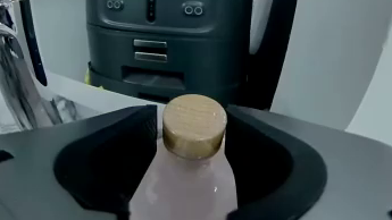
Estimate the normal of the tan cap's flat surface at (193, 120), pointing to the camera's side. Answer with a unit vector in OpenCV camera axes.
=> x=0.04, y=-0.49, z=-0.87
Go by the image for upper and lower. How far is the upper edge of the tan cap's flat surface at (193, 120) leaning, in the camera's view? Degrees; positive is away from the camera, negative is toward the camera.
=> 26
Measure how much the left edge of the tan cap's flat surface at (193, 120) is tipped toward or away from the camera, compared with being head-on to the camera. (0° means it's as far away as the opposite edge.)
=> toward the camera by 2 degrees
